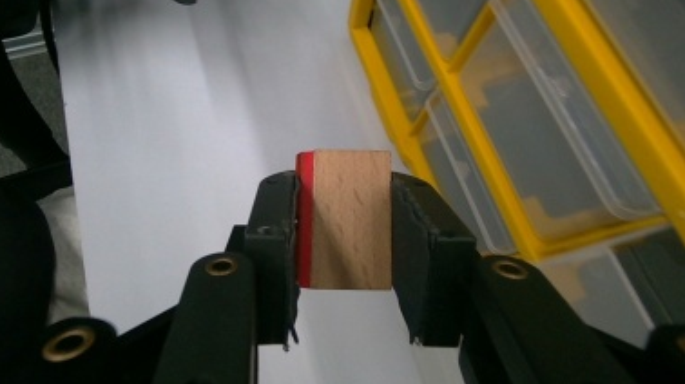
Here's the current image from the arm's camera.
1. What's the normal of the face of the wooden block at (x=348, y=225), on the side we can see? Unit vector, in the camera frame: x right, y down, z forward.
x=0.07, y=-0.07, z=-0.99
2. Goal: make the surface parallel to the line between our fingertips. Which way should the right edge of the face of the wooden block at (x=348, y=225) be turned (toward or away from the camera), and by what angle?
Turn it away from the camera by 2°
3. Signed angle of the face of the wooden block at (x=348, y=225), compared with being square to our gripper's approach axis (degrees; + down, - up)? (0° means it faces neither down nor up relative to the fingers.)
-25
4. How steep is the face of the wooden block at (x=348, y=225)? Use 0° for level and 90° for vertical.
13°
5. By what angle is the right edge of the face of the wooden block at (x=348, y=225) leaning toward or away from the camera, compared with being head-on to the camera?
Away from the camera by 5°
